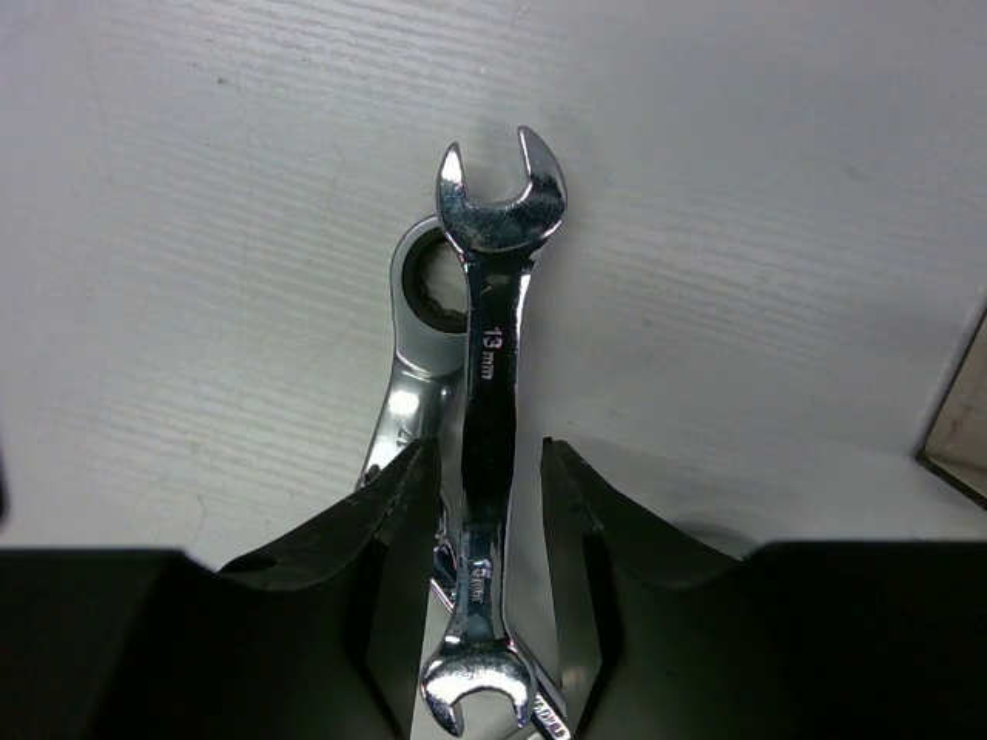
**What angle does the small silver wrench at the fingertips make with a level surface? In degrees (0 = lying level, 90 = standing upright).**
3°

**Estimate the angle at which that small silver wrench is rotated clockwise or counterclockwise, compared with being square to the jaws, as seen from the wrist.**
CW by 4°

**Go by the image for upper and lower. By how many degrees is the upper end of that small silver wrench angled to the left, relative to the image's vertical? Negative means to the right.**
-3

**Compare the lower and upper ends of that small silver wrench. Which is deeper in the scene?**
lower

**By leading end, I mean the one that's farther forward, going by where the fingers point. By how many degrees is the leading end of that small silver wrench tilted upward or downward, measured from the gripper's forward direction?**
up by 54°

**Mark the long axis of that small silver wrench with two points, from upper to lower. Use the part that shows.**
(506, 126) and (474, 737)

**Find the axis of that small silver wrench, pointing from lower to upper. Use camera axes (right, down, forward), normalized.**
x=0.05, y=-0.97, z=-0.22

